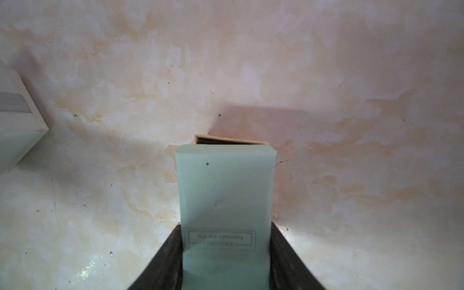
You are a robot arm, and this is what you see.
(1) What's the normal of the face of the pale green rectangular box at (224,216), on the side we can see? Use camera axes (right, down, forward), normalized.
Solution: (-0.03, 0.10, -0.99)
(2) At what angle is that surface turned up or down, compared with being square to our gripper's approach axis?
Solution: 23 deg up.
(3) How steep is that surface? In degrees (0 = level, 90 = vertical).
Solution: 7 deg.
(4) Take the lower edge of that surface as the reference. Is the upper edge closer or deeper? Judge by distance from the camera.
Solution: Closer.
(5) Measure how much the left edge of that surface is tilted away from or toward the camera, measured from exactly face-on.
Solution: 5 deg away.
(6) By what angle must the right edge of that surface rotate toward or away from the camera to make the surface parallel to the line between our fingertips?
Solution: Turn it 3 deg away from the camera.
